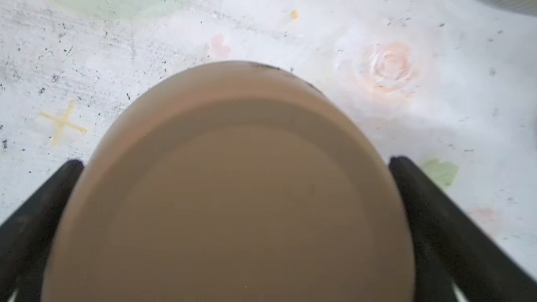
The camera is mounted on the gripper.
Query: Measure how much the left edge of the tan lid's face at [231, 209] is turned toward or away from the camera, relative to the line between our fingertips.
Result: Toward the camera by 6°.
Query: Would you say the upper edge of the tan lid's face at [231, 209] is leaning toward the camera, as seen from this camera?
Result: Yes.
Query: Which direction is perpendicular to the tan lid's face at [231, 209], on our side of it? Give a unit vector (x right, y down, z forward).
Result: x=0.18, y=0.35, z=-0.92
